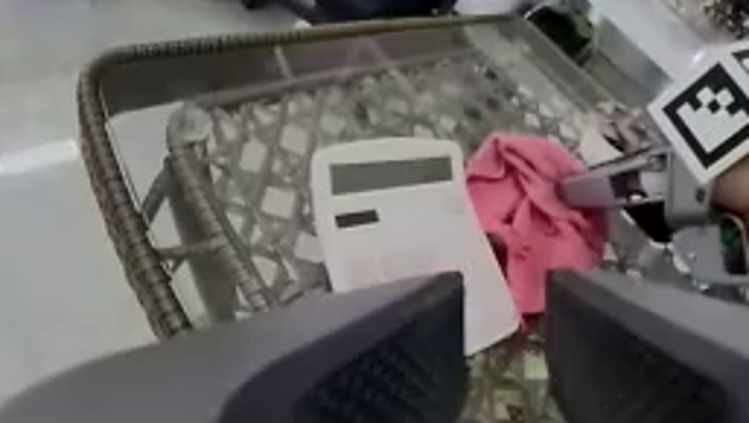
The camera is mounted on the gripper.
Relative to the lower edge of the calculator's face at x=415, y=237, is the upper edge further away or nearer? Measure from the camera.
further away
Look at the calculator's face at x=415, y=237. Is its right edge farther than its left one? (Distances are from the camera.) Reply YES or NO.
YES
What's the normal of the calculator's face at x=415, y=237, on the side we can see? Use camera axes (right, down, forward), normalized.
[0.40, -0.35, -0.84]
